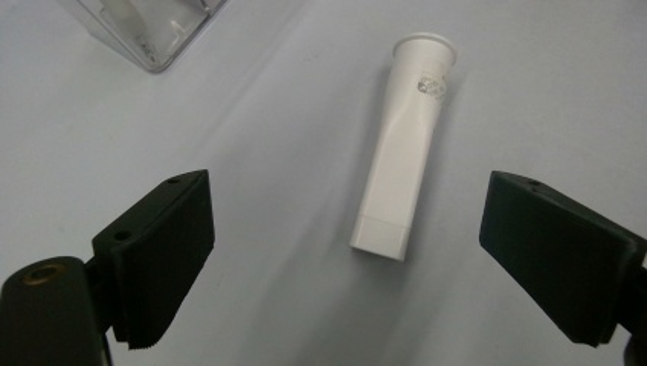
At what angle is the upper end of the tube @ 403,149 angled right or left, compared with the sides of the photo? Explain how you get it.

Ends: upper 430,33; lower 378,254
Result: 13 deg right

